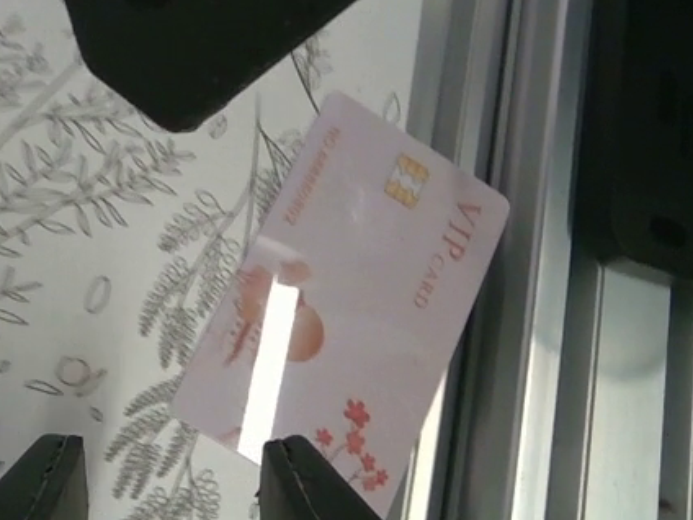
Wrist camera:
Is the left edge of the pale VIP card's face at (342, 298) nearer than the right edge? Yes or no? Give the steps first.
Normal (right, down, forward): (0.45, -0.15, -0.88)
Result: yes
